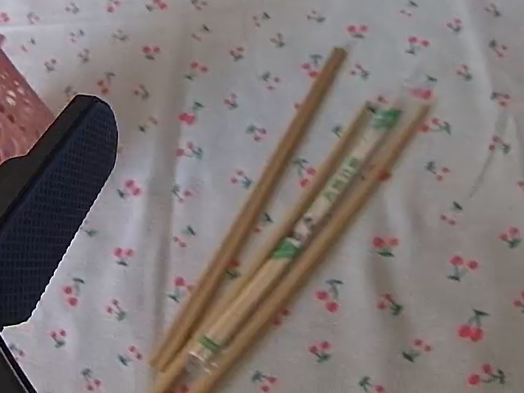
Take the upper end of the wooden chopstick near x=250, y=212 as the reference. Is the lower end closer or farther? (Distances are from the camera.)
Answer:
Closer
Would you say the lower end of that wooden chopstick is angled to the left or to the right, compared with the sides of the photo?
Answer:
Left
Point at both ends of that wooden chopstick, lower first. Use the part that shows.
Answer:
x=157, y=369 and x=341, y=48
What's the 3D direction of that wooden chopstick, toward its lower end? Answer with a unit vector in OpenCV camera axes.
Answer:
[-0.47, 0.85, -0.24]
